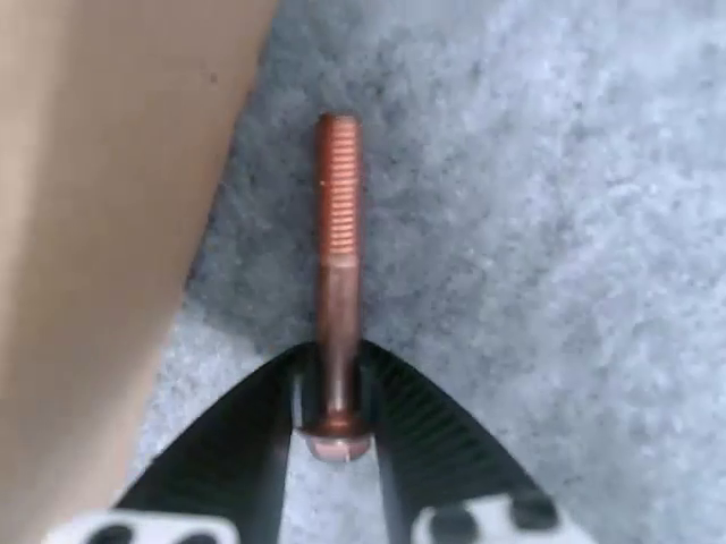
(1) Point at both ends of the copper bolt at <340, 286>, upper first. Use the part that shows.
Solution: <338, 115> and <341, 460>
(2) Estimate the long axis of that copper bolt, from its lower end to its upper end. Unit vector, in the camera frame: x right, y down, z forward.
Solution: (0.00, -0.98, -0.20)
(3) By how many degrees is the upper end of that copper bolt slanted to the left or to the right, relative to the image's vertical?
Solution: 0 deg
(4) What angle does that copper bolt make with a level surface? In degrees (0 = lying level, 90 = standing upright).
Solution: 8 deg
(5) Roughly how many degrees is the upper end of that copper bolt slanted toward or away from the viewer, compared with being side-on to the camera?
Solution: 14 deg toward the viewer
